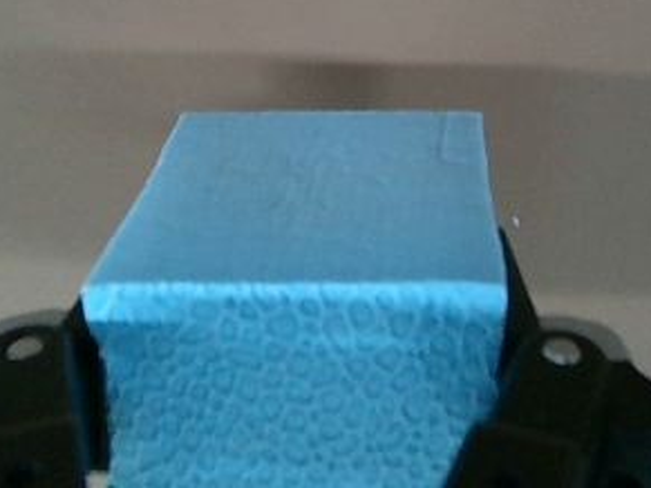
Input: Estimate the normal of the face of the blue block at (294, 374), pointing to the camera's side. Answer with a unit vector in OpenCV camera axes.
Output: [-0.05, 0.45, -0.89]
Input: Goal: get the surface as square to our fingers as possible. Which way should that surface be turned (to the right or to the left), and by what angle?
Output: 0 degrees
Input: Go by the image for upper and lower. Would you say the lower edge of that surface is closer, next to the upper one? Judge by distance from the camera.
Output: No
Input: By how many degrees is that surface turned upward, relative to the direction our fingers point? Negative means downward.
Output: -1
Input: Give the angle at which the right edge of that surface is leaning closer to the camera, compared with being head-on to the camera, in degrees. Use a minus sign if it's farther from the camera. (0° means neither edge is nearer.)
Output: 5
